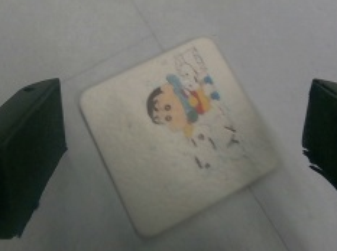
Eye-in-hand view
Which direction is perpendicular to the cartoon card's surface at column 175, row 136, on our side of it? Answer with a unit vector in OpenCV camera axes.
x=0.06, y=-0.06, z=-1.00
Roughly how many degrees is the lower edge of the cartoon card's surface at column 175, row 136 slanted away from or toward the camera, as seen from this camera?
1° toward
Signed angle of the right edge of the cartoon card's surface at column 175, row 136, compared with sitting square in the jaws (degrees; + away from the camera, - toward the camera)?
1
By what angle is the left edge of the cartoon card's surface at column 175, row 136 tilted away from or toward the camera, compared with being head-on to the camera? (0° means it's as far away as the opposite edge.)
5° toward
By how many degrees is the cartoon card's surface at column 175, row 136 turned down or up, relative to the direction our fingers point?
30° up
